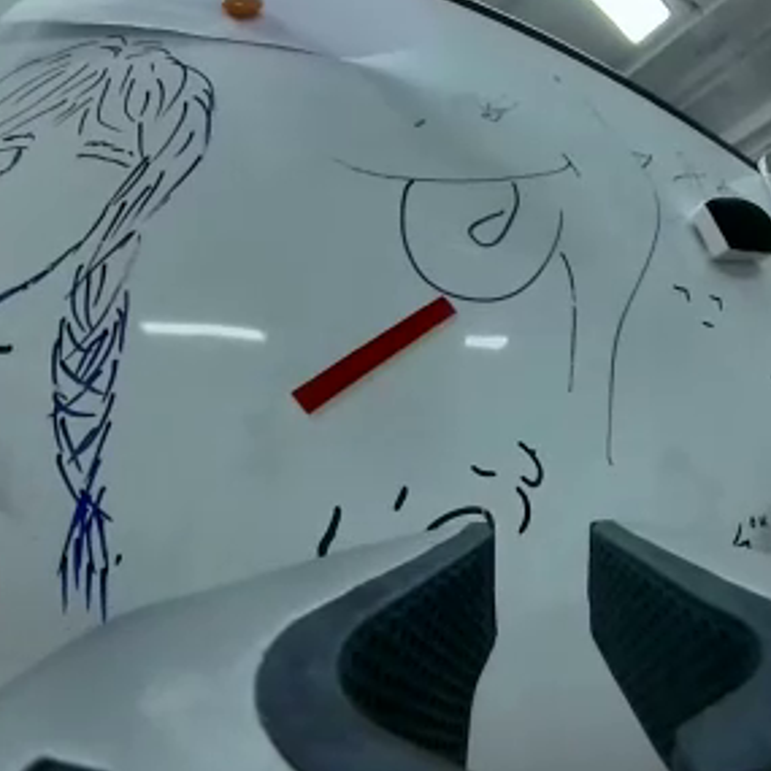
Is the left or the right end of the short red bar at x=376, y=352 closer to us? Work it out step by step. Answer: Ends: left x=300, y=405; right x=450, y=302
Axis, right to left (right, down, forward): x=-0.75, y=0.57, z=-0.35
Result: left
